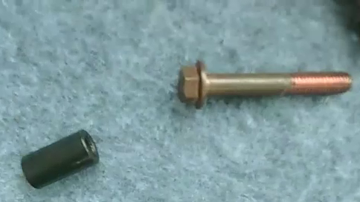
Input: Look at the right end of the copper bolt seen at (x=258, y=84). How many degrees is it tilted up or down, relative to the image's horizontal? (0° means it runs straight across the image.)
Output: 0°.
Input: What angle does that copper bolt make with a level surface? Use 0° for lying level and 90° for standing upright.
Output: 8°.
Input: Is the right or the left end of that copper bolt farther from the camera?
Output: Right.
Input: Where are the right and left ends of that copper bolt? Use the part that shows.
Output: (x=351, y=84) and (x=178, y=85)
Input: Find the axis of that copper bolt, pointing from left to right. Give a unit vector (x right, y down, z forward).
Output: (0.98, 0.01, 0.22)
